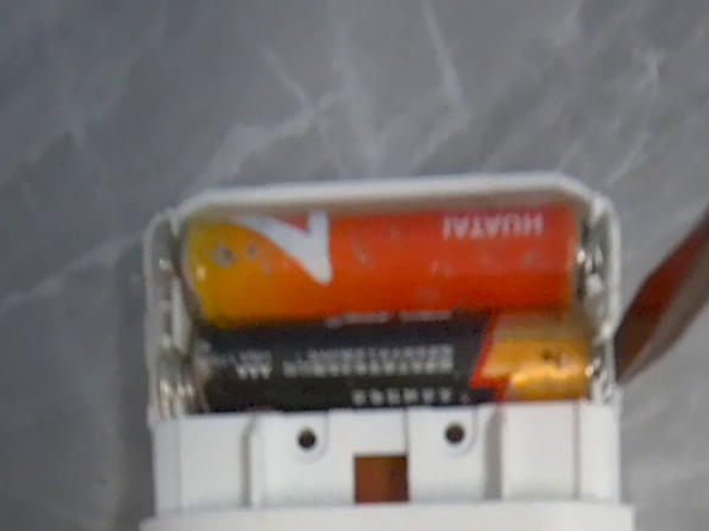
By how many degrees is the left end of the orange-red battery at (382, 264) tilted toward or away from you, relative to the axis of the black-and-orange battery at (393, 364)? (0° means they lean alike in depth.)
1° toward me.
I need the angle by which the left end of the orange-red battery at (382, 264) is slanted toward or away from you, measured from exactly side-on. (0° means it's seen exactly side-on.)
4° away from me.
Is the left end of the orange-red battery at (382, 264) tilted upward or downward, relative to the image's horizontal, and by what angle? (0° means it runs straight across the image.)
2° downward.
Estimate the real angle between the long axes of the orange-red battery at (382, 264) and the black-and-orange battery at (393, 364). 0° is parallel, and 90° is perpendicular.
1°.
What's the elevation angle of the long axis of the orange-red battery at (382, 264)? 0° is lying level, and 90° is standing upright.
3°.
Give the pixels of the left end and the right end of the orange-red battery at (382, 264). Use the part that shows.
(184, 271) and (579, 256)
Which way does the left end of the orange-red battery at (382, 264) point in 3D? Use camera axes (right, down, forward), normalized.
x=-0.99, y=0.04, z=0.10
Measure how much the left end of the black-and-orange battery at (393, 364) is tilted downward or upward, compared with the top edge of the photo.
3° downward.
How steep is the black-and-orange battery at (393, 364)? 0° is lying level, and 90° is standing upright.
1°.
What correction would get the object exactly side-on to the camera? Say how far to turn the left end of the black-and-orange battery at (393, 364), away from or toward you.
Turn it 5° toward me.
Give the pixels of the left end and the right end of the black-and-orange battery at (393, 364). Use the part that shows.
(193, 375) and (593, 353)
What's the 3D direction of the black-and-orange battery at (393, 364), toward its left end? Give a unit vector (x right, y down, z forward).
x=-0.99, y=0.07, z=0.11
